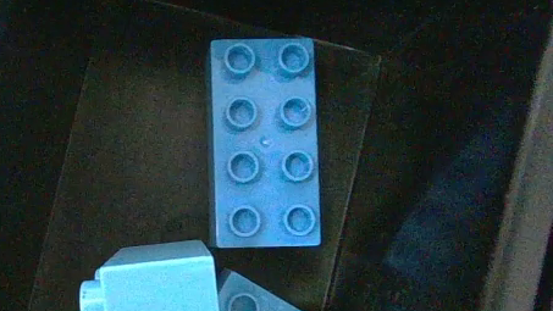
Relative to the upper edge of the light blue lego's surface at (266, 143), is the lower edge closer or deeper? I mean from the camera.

Closer.

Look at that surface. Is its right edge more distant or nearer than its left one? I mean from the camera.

More distant.

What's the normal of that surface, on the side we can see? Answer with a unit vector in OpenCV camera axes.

x=0.20, y=-0.17, z=-0.96

